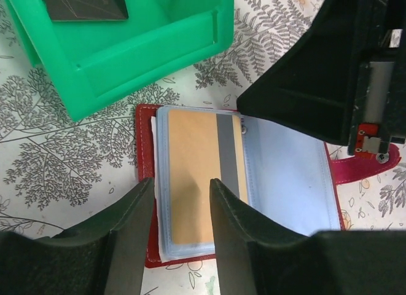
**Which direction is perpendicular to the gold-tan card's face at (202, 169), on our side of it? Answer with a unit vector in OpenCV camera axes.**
(0.41, -0.24, -0.88)

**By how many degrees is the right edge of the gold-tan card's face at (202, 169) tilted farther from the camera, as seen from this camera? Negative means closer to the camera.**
25

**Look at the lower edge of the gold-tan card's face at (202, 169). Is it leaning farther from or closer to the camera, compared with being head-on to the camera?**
closer to the camera

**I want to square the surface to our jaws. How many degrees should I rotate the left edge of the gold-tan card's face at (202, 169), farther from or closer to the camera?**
turn it farther from the camera by 21 degrees

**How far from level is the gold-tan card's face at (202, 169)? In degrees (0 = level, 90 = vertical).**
3 degrees

